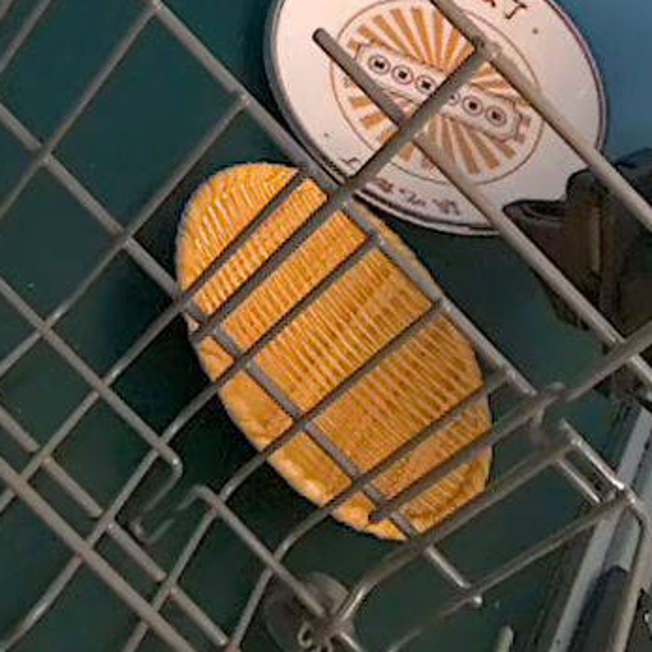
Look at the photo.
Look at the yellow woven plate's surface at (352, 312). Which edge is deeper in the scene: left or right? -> Right
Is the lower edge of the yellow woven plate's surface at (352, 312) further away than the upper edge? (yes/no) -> No
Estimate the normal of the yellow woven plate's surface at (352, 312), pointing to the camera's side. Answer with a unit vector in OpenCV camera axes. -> x=0.62, y=-0.42, z=-0.67
